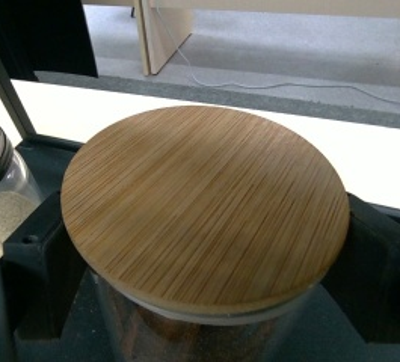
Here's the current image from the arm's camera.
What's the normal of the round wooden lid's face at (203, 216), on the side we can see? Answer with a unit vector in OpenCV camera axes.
[0.07, -0.68, -0.73]

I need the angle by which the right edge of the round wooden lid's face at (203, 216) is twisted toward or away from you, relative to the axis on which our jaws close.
0 deg

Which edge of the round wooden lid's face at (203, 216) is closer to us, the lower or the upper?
lower

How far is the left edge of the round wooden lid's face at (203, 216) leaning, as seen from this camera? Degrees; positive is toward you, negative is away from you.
6

